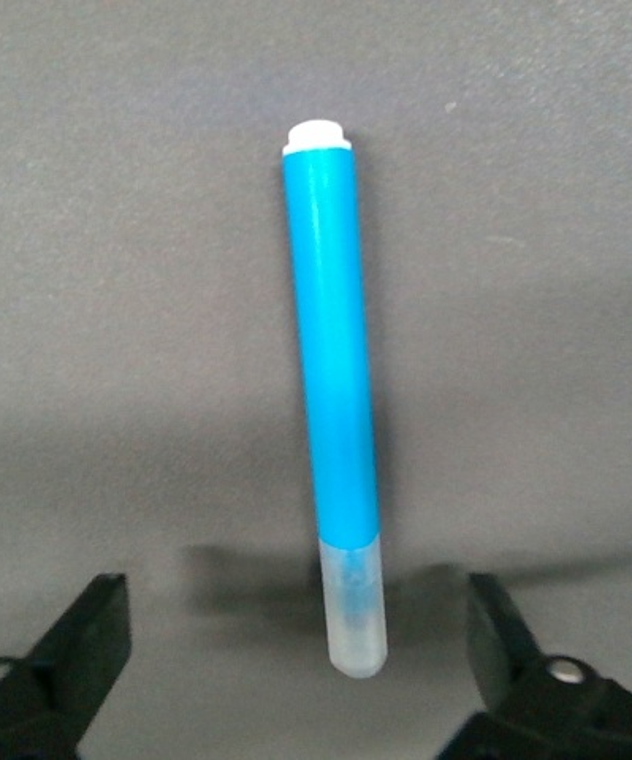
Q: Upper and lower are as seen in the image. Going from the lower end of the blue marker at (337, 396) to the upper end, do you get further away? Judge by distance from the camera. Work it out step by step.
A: Ends: upper (315, 120); lower (360, 677)
Axis, lower to upper (right, down, forward): x=-0.08, y=-0.97, z=-0.21
Result: Nope
